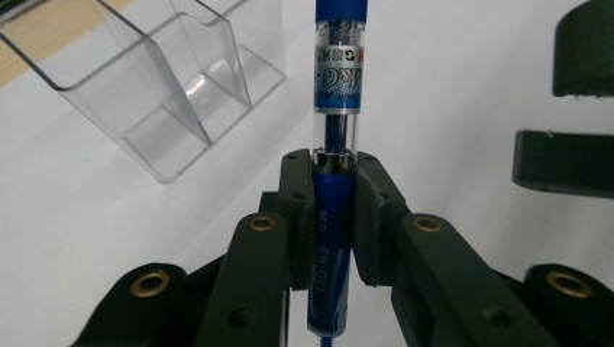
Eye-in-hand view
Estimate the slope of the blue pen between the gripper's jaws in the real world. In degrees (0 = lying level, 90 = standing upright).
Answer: 32°.
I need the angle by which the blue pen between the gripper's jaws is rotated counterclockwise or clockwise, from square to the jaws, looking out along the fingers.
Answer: Clockwise by 1°.
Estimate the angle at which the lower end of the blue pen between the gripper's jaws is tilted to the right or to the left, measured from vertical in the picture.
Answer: To the left by 2°.
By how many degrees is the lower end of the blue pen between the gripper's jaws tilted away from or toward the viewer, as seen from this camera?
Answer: Away from the viewer by 10°.
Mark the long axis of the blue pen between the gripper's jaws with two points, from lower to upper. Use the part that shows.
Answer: (328, 346) and (341, 0)
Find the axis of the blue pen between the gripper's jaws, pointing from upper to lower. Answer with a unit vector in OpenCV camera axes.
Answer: (-0.03, 0.99, 0.13)
